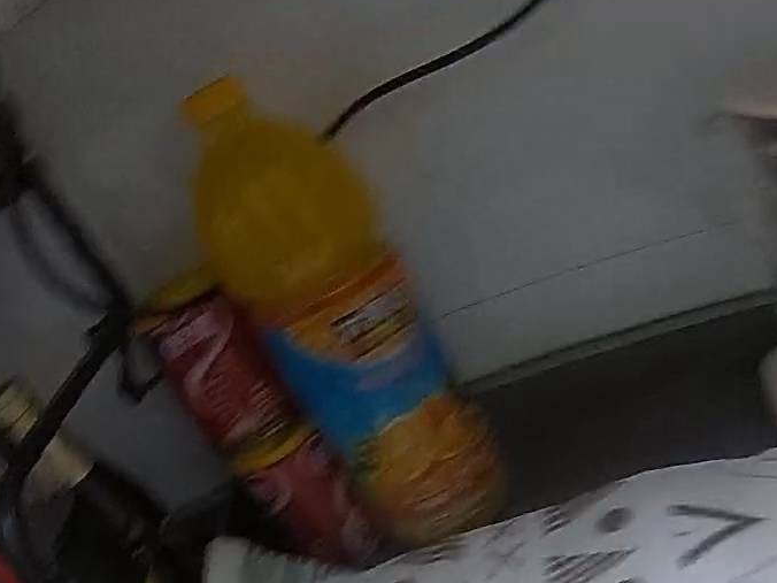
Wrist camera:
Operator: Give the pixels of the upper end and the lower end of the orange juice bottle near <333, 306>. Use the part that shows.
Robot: <205, 86> and <464, 533>
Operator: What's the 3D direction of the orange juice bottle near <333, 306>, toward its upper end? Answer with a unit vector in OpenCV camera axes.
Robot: x=-0.46, y=-0.86, z=-0.22
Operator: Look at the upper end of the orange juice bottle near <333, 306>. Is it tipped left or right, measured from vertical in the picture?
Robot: Left
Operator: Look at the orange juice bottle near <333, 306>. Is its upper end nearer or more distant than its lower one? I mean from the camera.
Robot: Nearer
